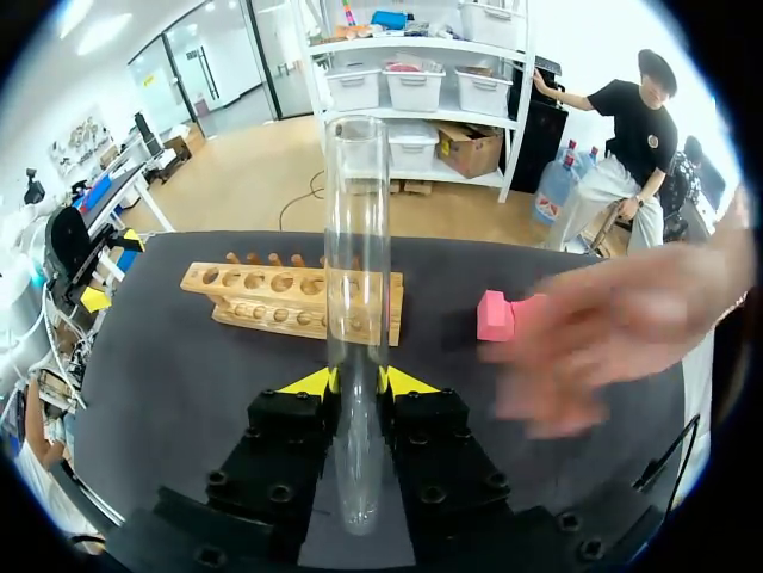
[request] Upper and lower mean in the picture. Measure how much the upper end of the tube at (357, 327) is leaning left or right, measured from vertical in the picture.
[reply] 0 degrees
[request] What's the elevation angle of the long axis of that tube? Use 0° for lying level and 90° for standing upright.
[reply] 30 degrees
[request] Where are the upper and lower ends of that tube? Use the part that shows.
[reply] (358, 116) and (361, 534)
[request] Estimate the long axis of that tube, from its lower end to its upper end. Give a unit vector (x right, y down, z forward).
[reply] x=-0.01, y=-1.00, z=0.03
